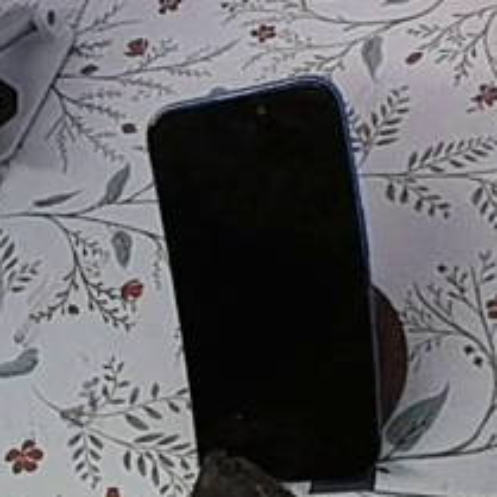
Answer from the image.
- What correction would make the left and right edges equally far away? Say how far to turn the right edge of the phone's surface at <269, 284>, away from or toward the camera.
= Turn it away from the camera by 7°.
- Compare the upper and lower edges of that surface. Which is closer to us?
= The upper edge.
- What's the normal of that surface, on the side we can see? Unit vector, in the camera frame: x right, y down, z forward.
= (-0.14, 0.29, -0.95)
